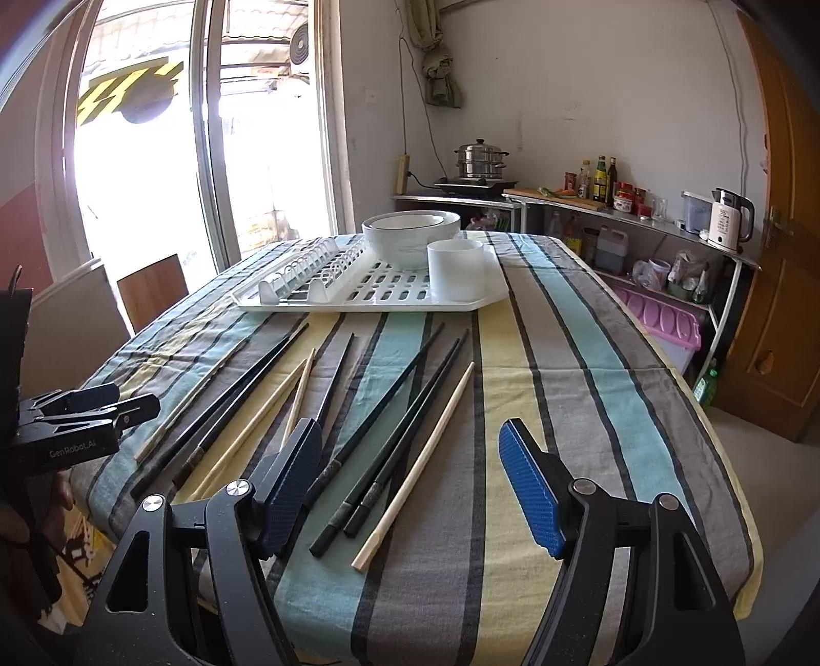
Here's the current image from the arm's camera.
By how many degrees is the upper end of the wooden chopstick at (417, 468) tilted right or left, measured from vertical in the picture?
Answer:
30 degrees right
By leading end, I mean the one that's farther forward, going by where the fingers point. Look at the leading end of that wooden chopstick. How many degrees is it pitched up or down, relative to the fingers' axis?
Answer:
19 degrees up
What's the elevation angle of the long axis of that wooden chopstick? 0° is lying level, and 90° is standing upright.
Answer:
1 degree
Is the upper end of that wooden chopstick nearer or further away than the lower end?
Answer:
further away
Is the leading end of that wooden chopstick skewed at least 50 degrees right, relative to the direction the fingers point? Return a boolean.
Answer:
false
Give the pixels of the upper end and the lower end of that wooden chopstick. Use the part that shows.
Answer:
(473, 362) and (355, 570)
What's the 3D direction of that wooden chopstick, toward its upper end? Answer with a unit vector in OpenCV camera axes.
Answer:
[0.43, -0.47, 0.77]
